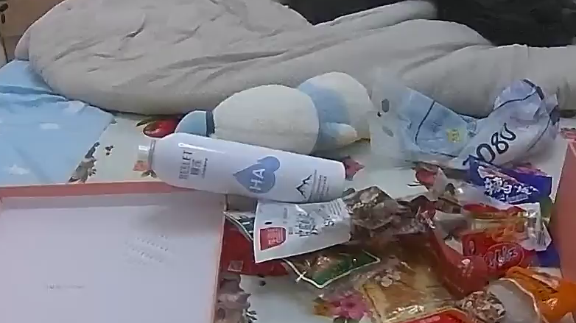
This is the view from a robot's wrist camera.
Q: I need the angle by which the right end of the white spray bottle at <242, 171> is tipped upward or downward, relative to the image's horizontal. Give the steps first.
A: Ends: right <346, 186>; left <138, 156>
Result: 8 degrees down
